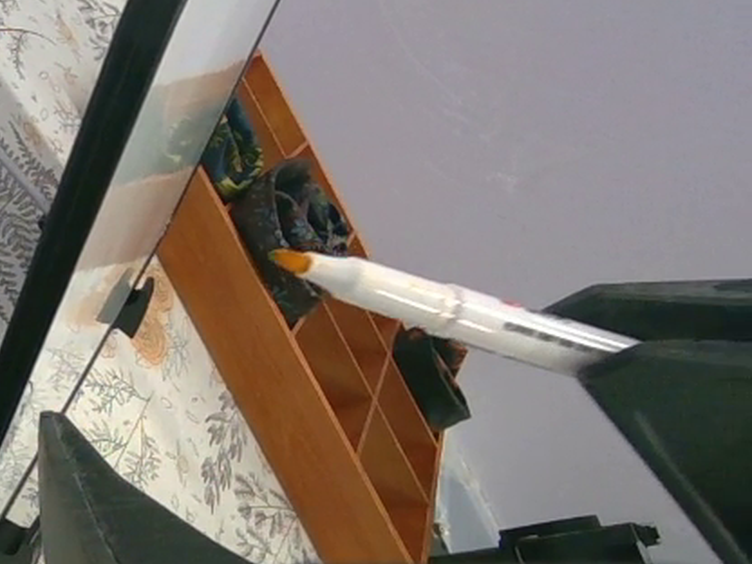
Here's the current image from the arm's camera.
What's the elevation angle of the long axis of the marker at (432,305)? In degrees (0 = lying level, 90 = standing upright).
30 degrees
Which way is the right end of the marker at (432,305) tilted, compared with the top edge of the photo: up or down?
Down
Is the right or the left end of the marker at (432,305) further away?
Right
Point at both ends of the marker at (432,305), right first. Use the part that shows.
(625,368) and (272,253)
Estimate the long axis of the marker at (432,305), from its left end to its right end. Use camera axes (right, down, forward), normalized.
x=0.81, y=0.30, z=0.51
